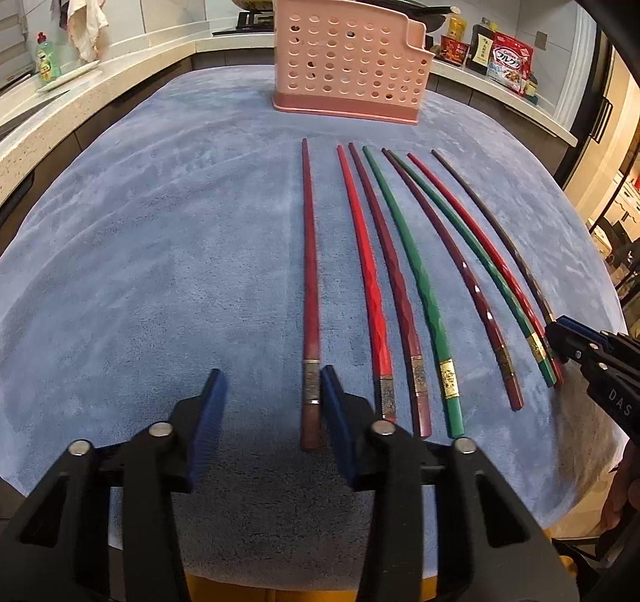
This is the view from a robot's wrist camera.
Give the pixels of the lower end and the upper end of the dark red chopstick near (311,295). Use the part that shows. (309,451) and (304,139)
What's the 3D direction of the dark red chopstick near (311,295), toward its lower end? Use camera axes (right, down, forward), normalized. [0.03, 0.86, -0.51]
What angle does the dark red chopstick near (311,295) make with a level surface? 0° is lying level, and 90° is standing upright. 0 deg
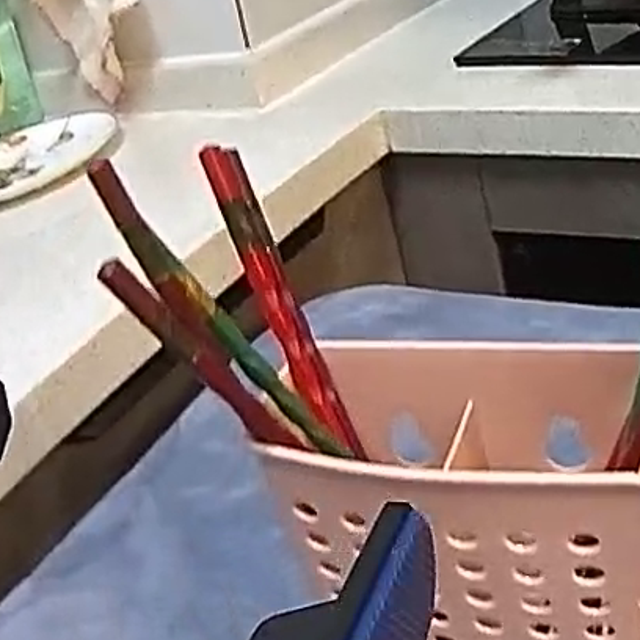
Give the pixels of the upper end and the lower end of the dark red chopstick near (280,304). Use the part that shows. (213,142) and (353,463)
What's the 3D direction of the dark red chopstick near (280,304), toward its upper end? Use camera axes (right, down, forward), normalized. [-0.41, -0.91, -0.04]
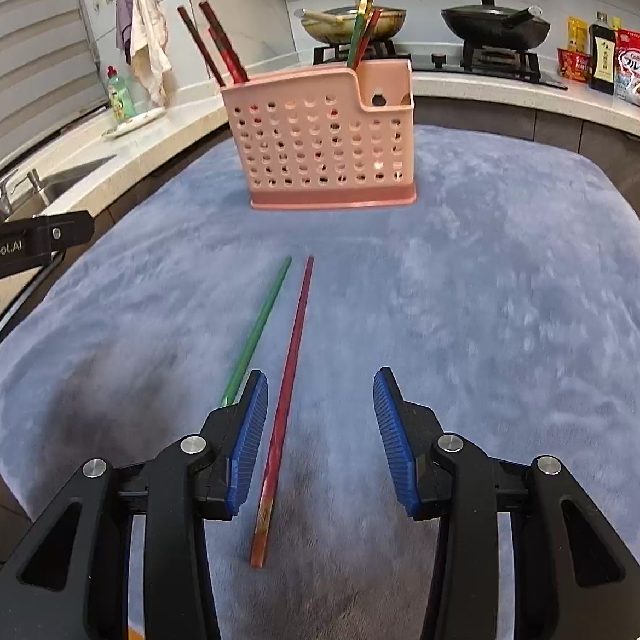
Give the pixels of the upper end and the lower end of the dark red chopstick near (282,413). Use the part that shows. (311,255) and (255,567)
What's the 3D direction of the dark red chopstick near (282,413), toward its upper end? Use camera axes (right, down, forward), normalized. [0.10, -0.76, 0.65]
